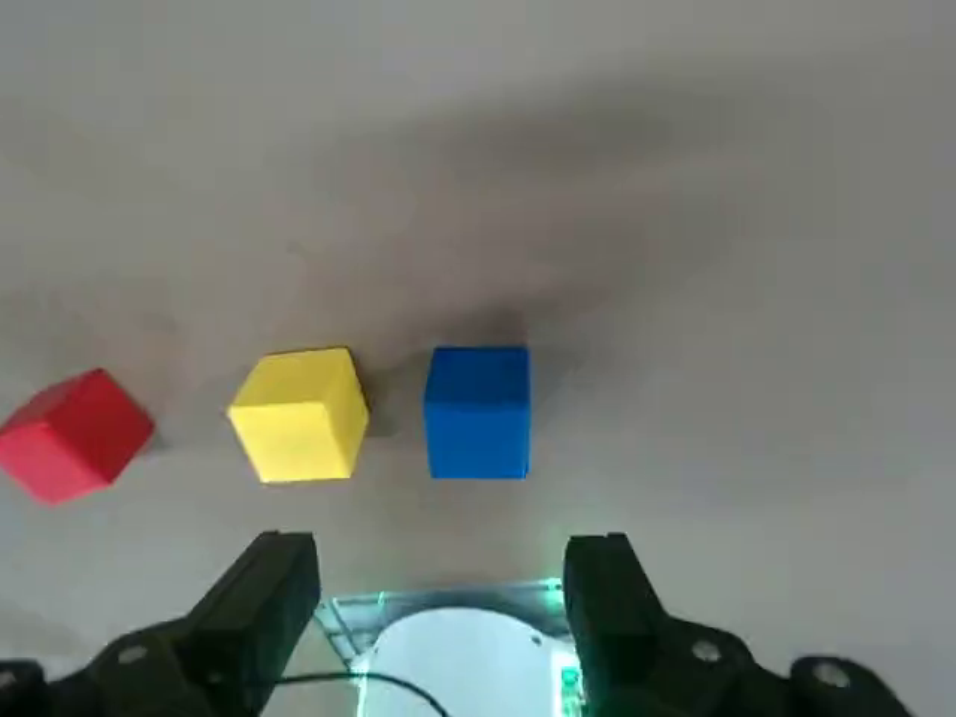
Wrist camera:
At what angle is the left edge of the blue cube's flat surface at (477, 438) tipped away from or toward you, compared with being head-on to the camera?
8 degrees away from me.
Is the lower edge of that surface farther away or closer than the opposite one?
Farther away.
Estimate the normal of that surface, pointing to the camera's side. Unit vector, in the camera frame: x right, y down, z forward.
[-0.10, 0.55, -0.83]
